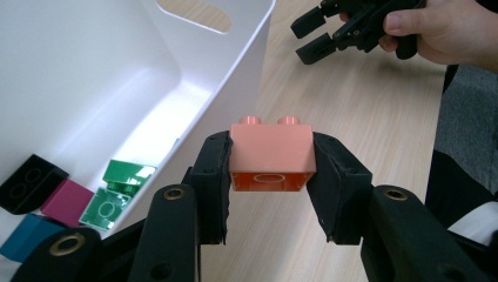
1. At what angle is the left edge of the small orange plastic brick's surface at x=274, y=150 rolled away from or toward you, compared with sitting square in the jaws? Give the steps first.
Normal (right, down, forward): x=-0.02, y=-0.32, z=-0.95
Line between the fingertips: x=1.00, y=0.00, z=0.00
Result: 1° away.
